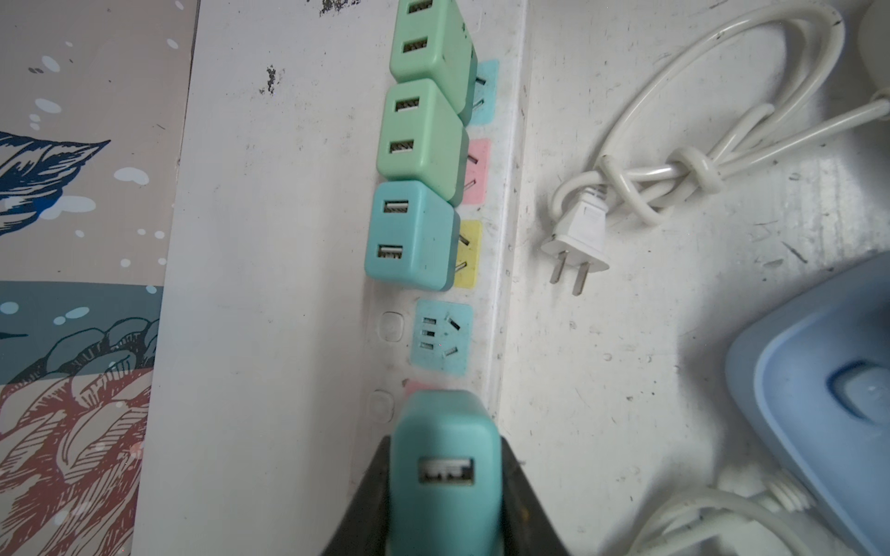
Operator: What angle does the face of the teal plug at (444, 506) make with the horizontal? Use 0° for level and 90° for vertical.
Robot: 24°
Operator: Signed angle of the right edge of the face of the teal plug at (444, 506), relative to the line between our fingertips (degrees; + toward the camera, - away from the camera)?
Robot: 1
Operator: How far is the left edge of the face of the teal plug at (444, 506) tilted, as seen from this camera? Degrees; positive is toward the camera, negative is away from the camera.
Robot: 0
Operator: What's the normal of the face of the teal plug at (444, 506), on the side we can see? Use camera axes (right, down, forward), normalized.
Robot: [0.01, -0.07, -1.00]
